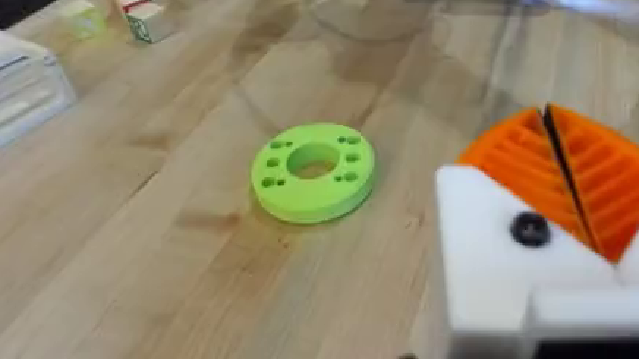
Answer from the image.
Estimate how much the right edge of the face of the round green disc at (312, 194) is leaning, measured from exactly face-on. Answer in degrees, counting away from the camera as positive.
-12

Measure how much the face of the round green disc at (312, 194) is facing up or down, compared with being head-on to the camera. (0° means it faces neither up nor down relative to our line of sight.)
41° up.

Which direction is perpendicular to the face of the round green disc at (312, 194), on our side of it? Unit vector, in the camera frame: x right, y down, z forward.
[-0.15, -0.67, -0.73]

